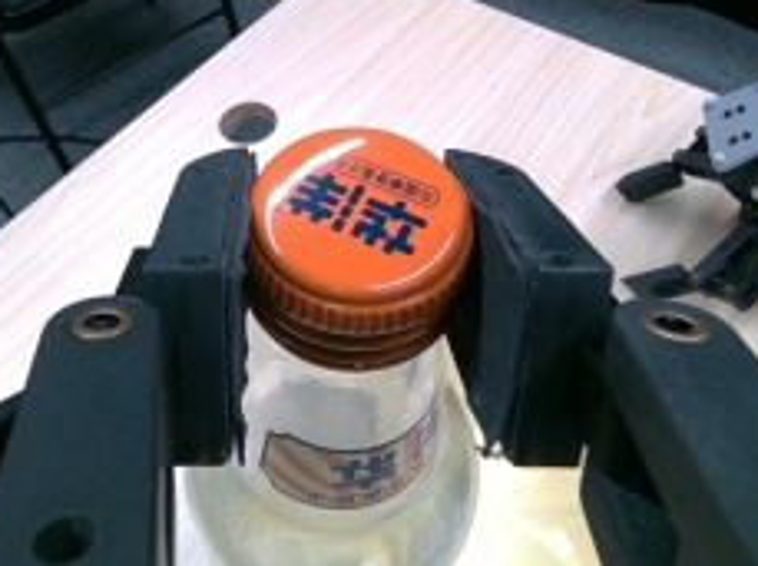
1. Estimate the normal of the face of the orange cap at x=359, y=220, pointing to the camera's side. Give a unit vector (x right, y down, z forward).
x=0.08, y=-0.58, z=-0.81
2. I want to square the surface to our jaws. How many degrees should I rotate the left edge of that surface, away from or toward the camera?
turn it 1° toward the camera
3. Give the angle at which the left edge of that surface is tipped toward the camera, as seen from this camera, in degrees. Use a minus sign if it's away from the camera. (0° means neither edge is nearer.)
5
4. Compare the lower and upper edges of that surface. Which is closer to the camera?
the lower edge
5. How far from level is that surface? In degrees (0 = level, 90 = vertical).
6°
